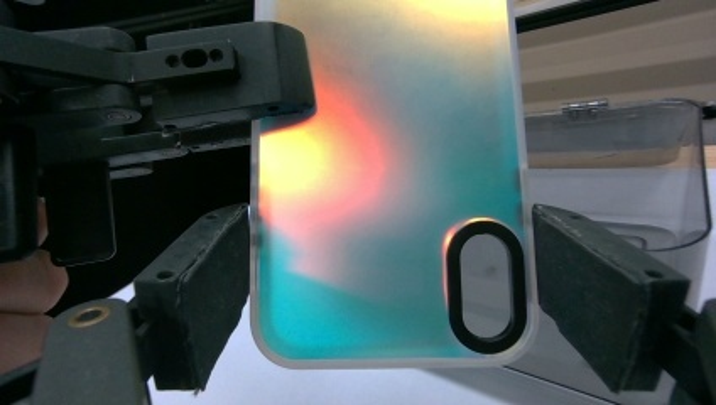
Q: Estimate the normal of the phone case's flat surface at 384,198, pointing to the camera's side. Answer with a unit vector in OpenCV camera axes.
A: [-0.02, -0.09, -1.00]
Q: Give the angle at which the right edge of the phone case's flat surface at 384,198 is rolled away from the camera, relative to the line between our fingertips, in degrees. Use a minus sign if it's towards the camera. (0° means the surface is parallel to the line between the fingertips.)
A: -1
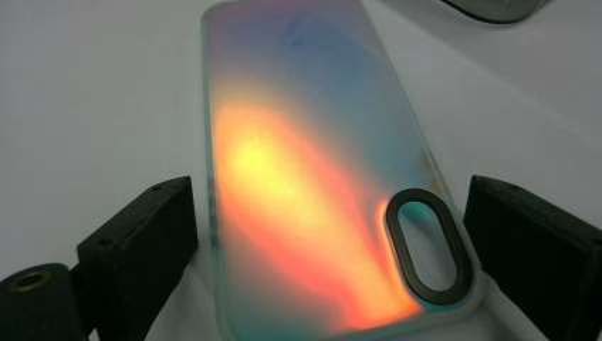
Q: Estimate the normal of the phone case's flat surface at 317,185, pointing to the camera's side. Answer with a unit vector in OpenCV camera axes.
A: [-0.04, -0.45, -0.89]
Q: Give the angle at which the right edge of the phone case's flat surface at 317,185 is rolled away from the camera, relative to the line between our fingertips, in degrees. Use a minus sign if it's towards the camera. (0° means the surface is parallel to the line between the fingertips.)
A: -3
